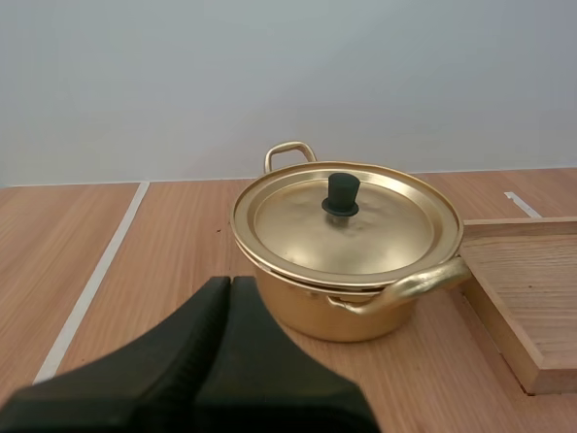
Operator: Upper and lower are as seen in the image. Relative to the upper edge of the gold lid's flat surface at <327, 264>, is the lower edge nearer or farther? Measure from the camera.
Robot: nearer
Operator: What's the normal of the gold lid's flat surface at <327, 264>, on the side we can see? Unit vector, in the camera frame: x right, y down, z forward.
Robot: [-0.02, -0.84, -0.54]
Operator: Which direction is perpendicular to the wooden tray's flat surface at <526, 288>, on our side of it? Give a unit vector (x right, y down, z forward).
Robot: [0.00, -0.84, -0.55]
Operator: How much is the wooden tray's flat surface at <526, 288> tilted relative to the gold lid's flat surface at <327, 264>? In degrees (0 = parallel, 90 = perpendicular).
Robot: 1°
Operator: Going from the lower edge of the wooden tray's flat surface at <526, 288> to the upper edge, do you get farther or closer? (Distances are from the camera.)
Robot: farther
